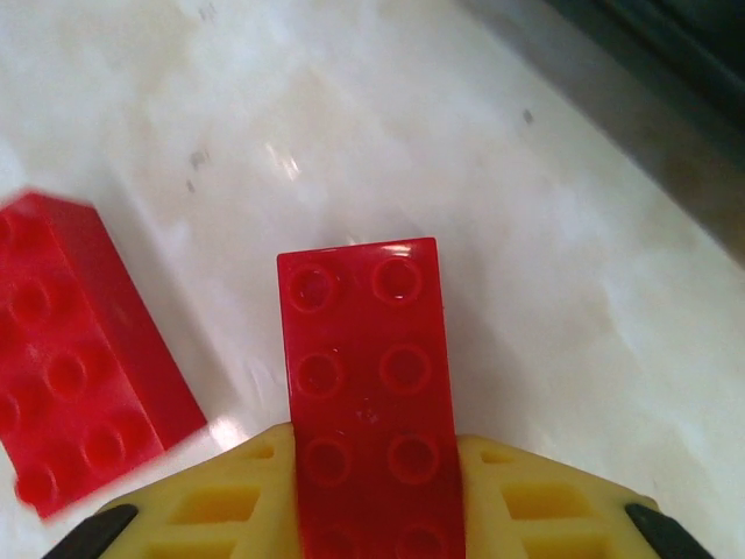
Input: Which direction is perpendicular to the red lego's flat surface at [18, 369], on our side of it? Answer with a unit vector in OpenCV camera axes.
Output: [0.04, -0.08, -1.00]
